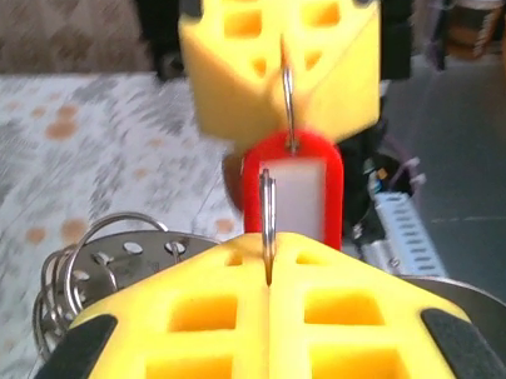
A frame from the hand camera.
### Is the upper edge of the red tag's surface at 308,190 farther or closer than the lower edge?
Closer

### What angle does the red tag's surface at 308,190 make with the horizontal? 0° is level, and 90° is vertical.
81 degrees

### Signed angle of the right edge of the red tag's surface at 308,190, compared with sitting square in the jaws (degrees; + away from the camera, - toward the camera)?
4

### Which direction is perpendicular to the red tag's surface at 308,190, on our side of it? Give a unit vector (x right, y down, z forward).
(0.06, 0.61, -0.79)

